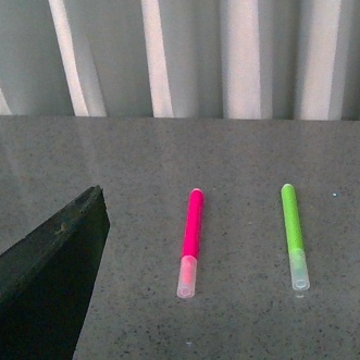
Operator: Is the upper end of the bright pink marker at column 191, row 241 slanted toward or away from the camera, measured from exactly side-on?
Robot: away
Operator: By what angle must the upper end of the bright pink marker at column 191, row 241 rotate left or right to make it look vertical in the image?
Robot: turn it left by 7°
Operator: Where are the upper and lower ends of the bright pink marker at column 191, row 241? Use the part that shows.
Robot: column 198, row 188 and column 184, row 298
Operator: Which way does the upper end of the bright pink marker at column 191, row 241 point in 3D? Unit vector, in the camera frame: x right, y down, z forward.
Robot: x=0.12, y=-0.65, z=0.75
